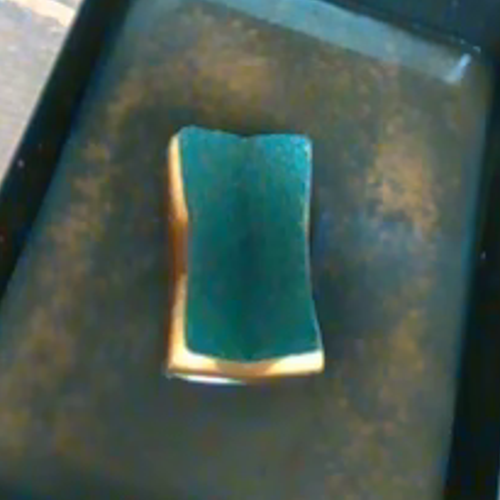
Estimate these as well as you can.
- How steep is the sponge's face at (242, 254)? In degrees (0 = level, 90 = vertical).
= 3°
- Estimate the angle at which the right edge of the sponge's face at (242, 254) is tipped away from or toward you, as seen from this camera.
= 8° away
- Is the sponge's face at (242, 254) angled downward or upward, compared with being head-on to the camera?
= Up
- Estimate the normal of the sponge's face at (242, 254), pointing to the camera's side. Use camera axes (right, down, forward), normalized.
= (0.13, -0.39, -0.91)
